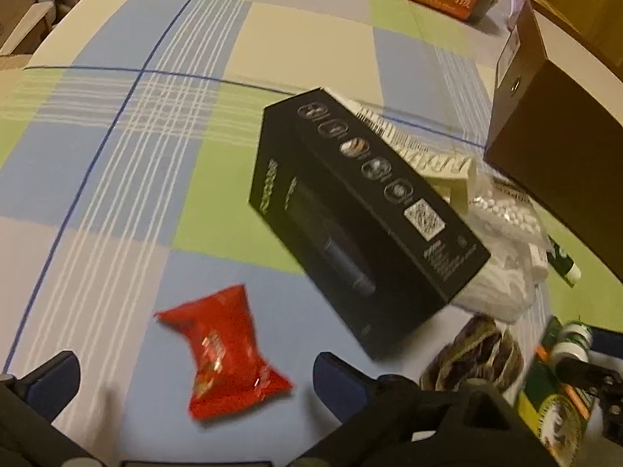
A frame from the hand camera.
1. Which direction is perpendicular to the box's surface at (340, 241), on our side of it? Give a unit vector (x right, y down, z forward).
x=-0.74, y=0.40, z=-0.55
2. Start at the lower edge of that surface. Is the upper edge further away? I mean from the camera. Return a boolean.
False
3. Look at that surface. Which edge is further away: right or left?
The left edge.
